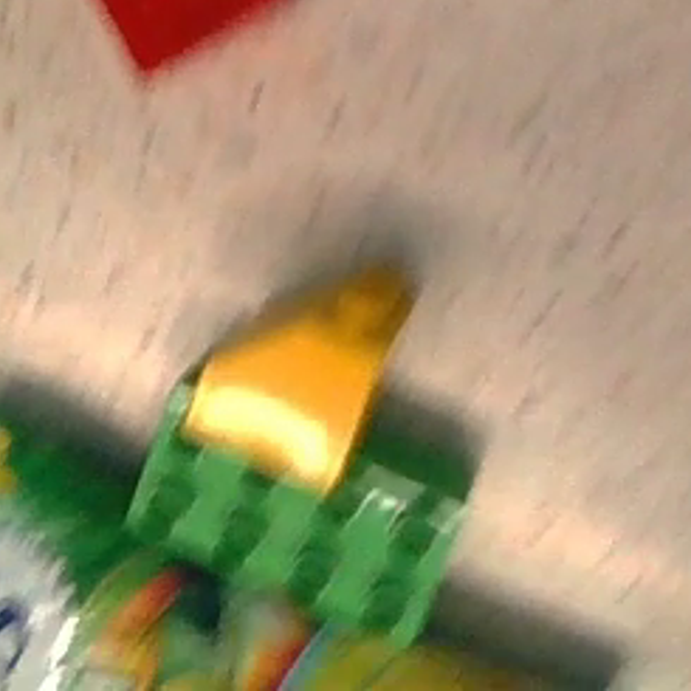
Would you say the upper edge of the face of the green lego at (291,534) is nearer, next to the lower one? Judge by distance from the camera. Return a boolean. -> true
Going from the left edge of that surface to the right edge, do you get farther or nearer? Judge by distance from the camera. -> nearer
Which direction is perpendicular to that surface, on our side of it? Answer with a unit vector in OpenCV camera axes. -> (-0.27, 0.39, -0.88)
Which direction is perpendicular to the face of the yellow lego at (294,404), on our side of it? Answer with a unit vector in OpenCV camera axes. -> (-0.25, 0.30, -0.92)
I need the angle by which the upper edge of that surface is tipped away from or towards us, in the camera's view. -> towards by 21 degrees
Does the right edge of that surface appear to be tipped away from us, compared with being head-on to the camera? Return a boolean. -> false
